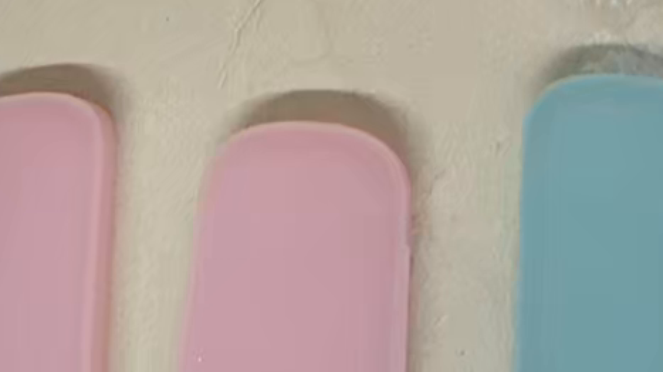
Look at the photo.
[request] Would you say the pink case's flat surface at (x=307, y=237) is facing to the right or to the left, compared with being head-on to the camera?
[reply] To the left
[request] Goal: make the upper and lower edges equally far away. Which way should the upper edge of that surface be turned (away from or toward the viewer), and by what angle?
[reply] Turn it away from the viewer by 3 degrees
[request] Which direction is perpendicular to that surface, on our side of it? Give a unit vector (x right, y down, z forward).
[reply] x=-0.22, y=0.03, z=-0.98
